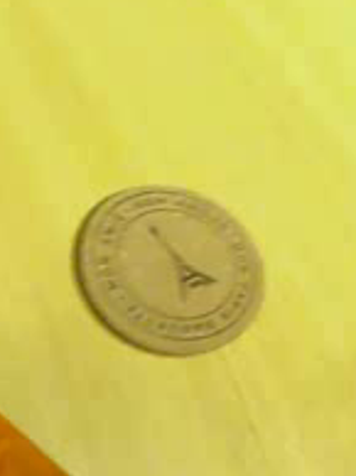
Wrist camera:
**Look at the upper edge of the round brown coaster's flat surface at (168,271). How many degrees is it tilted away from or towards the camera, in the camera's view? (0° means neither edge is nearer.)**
27 degrees away from the camera

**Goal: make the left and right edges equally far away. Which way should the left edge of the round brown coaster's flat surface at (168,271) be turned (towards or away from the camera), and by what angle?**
turn it 33 degrees away from the camera

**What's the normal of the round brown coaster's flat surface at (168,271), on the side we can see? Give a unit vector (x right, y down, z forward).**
x=0.51, y=-0.43, z=-0.74

